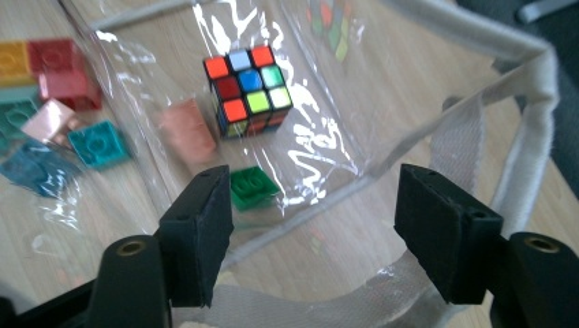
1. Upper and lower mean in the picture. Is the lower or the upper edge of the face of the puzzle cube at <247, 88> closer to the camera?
The lower edge.
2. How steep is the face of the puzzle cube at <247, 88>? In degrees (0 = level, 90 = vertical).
0 degrees.
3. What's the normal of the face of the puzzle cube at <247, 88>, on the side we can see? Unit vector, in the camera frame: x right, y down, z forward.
(0.22, -0.18, -0.96)
